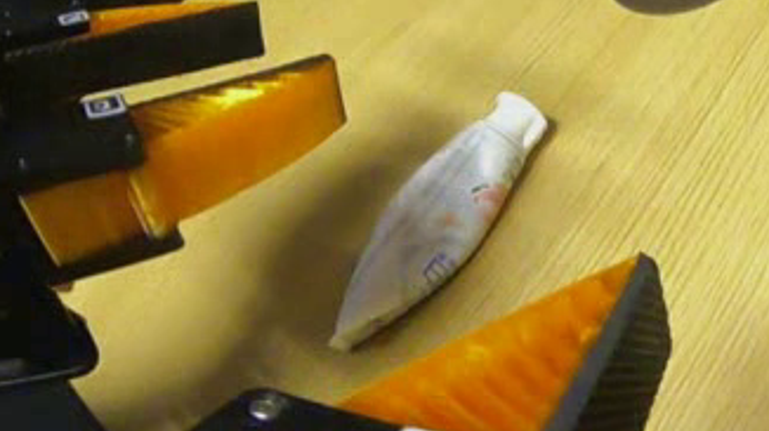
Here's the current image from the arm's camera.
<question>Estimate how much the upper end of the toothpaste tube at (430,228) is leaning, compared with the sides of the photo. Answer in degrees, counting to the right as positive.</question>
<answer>38</answer>
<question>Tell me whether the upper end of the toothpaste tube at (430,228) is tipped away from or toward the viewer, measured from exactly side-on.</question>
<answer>away</answer>
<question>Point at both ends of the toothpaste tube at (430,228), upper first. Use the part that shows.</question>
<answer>(531,104) and (338,350)</answer>
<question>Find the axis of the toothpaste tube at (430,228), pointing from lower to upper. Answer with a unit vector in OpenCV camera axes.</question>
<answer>(0.61, -0.78, 0.14)</answer>
